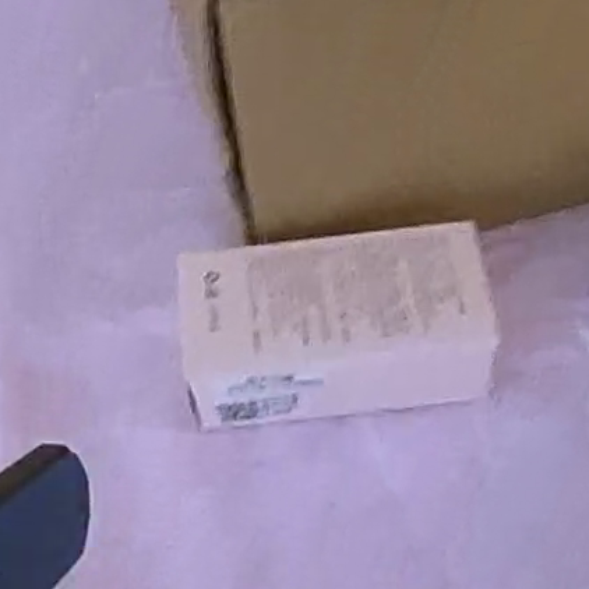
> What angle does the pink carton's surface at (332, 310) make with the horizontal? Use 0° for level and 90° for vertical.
4 degrees
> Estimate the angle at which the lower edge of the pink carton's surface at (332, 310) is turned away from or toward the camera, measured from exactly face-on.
31 degrees toward
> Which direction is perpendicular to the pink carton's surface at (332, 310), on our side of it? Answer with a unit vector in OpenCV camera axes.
(-0.08, -0.53, -0.84)
